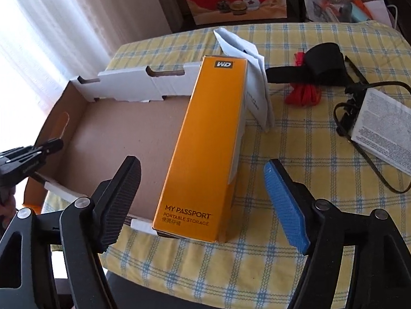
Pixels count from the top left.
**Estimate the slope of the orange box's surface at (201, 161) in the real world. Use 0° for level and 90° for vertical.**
8°

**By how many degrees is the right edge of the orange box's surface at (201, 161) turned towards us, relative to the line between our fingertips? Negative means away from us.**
9

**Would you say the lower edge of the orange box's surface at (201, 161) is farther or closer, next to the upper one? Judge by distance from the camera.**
Closer

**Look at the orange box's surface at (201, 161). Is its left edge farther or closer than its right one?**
Farther

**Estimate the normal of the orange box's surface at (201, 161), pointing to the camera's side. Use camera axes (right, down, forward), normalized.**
x=-0.14, y=-0.32, z=-0.94

